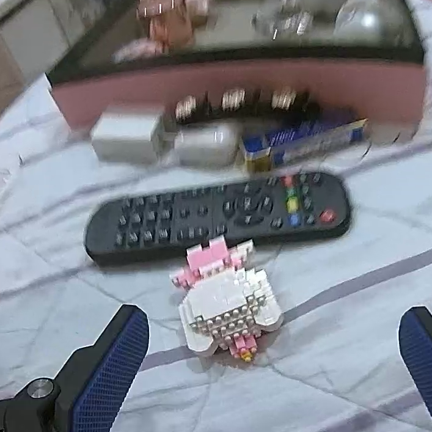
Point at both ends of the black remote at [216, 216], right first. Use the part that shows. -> [351, 196] and [82, 237]
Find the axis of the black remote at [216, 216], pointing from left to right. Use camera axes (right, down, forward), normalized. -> [0.98, -0.15, -0.15]
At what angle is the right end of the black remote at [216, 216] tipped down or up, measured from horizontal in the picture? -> up by 9°
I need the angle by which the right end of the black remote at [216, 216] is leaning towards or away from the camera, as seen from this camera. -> towards by 10°
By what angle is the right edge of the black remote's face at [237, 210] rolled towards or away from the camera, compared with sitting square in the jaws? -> towards by 5°
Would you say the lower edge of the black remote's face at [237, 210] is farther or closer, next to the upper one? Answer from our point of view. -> closer
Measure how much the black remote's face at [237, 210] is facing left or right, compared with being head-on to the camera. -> left by 12°
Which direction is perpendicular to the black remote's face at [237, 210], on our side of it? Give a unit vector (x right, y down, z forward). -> [-0.20, -0.61, -0.76]
